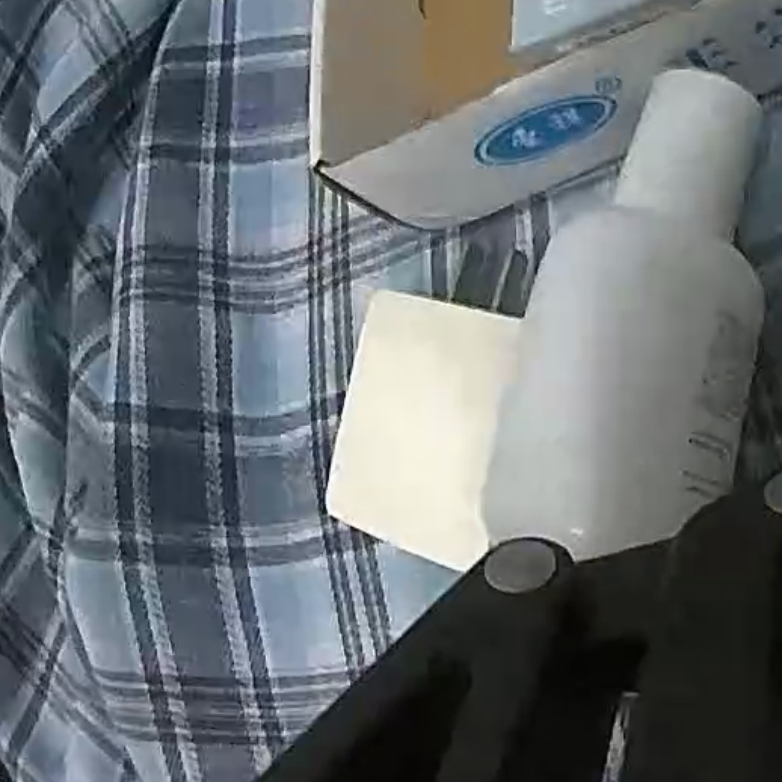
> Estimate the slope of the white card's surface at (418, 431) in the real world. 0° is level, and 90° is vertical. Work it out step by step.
Normal (right, down, forward): x=-0.65, y=-0.22, z=-0.73
Up: x=-0.66, y=-0.21, z=-0.72
Result: 1°
